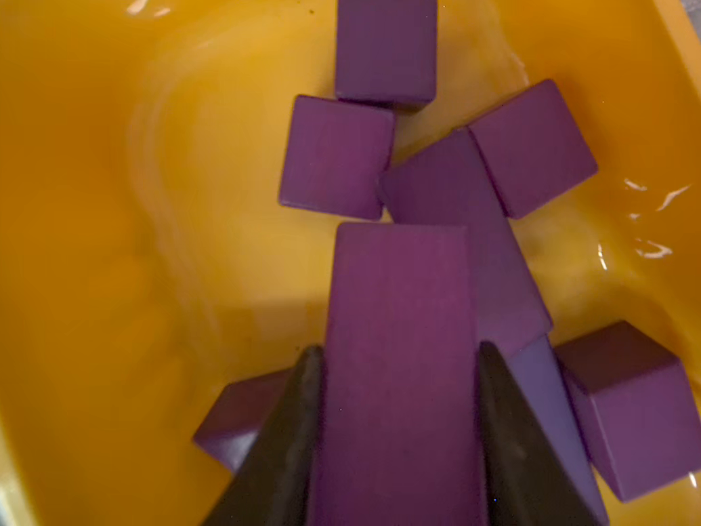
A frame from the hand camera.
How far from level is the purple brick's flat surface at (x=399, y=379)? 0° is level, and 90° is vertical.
31°

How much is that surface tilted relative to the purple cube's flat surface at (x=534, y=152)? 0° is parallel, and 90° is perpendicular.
32°

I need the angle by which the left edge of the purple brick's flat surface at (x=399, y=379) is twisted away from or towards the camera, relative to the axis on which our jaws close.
Away from the camera by 1°

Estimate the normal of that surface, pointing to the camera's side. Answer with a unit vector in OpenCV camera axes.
(-0.10, -0.30, -0.95)

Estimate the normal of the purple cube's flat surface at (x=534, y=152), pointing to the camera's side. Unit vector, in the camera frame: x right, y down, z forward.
(-0.07, 0.24, -0.97)

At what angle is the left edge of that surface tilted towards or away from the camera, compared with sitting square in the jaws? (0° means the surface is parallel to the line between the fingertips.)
Towards the camera by 1°

